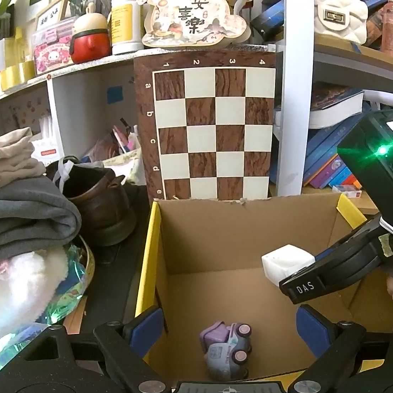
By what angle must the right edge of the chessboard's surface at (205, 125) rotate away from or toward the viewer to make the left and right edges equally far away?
Turn it away from the viewer by 2 deg
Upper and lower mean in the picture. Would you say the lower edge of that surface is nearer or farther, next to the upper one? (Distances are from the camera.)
Farther
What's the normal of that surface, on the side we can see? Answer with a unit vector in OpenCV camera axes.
x=-0.06, y=0.46, z=-0.89
